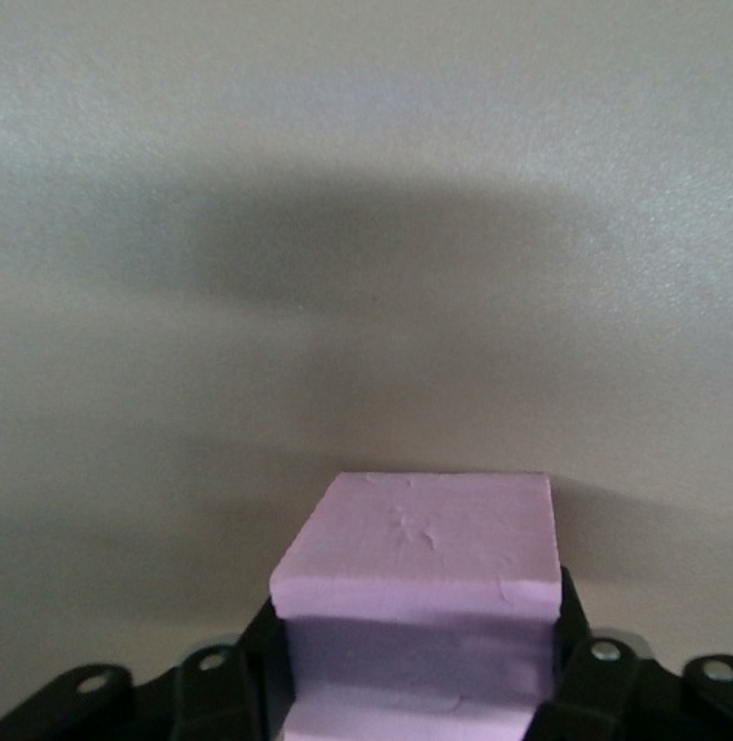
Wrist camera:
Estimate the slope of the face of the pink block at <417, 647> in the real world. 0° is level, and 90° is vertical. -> 1°
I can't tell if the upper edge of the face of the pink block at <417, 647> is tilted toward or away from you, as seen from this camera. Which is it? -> toward me
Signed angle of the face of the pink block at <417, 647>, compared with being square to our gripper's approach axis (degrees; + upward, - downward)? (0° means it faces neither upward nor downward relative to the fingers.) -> -6
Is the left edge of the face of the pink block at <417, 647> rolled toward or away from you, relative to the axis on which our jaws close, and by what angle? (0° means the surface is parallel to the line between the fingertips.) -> away from me by 3°
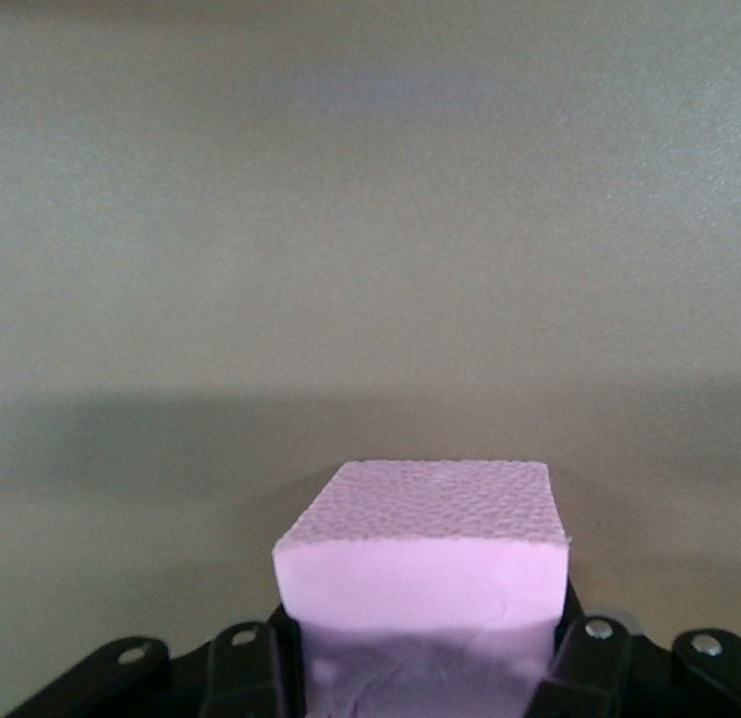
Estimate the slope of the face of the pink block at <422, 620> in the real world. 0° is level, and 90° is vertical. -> 2°
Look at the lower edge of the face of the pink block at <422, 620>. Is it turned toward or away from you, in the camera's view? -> away from me
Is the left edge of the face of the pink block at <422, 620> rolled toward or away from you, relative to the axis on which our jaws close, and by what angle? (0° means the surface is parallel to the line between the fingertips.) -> away from me by 4°
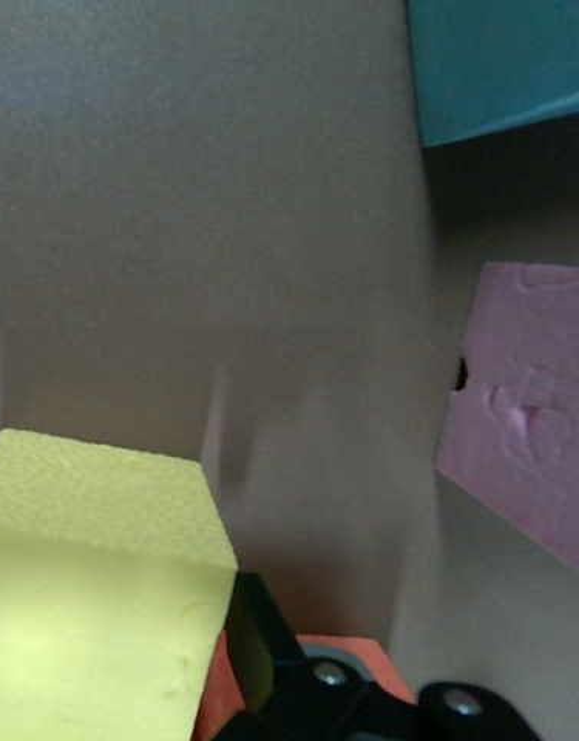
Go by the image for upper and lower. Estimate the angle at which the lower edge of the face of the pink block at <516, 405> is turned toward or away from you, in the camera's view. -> toward me by 9°
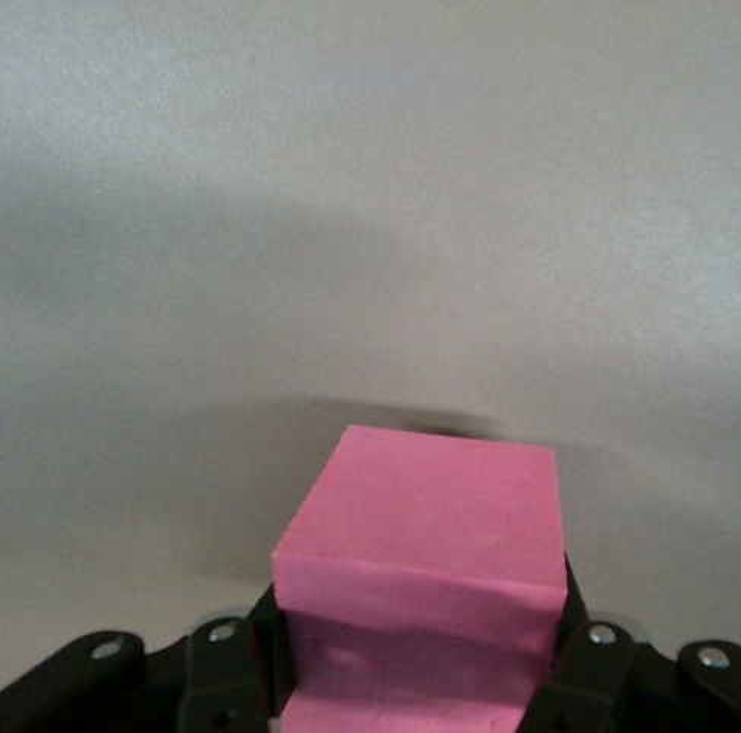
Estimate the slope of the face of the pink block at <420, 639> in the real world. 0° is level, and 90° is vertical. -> 10°
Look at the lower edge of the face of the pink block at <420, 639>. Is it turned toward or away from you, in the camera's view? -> away from me
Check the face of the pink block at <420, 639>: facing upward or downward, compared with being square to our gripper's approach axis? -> downward
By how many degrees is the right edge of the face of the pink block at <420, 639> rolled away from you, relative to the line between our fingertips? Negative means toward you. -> -4
